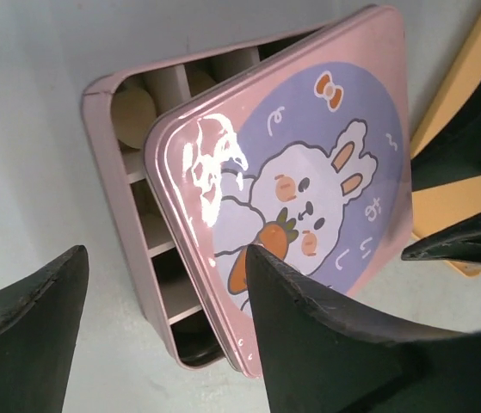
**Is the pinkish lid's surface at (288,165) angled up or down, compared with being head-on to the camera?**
Down.

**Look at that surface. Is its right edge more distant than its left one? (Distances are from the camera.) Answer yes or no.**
Yes.

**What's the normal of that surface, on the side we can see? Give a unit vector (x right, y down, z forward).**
[0.63, 0.27, -0.73]

